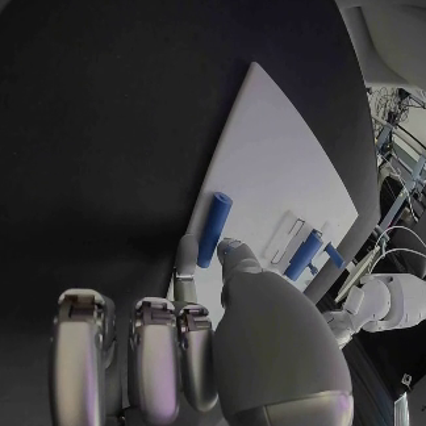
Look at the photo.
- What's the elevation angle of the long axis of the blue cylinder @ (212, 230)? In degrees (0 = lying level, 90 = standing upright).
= 2°.
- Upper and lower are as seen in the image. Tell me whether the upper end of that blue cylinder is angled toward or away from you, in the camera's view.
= Toward.
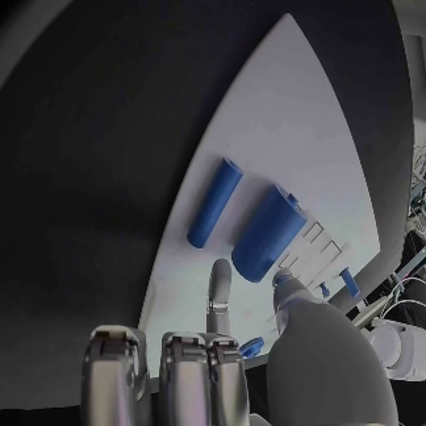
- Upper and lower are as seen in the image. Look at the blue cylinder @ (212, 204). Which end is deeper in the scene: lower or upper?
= Lower.
